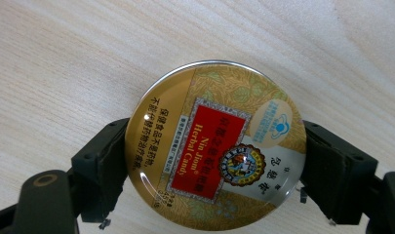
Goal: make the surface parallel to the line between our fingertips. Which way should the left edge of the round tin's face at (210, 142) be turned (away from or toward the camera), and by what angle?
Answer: Turn it 1 deg toward the camera
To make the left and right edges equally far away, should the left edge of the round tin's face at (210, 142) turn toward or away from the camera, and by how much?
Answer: Turn it 4 deg away from the camera
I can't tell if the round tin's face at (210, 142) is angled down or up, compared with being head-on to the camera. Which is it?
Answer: Down
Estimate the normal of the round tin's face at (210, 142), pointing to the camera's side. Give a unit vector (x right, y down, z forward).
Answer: x=0.01, y=0.25, z=-0.97
